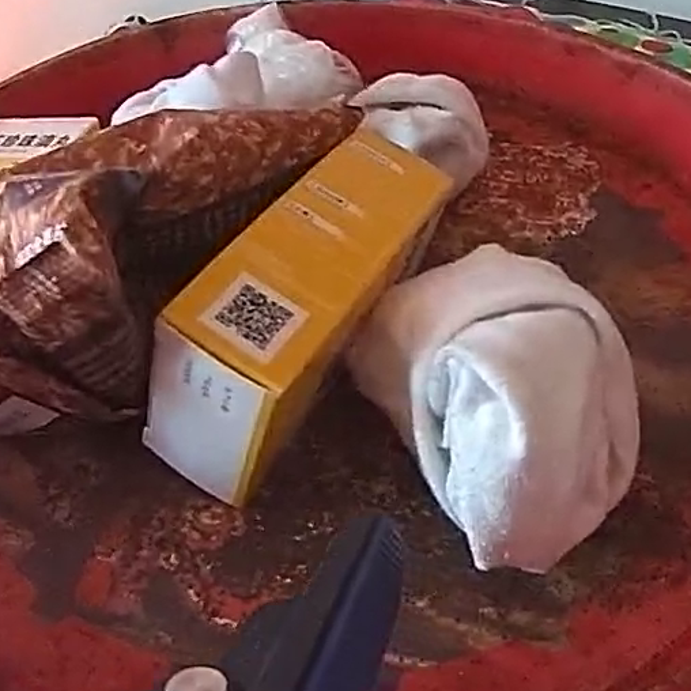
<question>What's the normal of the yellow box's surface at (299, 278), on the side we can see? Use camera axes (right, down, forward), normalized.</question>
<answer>[0.25, -0.59, -0.77]</answer>
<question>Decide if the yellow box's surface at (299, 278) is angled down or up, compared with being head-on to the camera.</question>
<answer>up</answer>
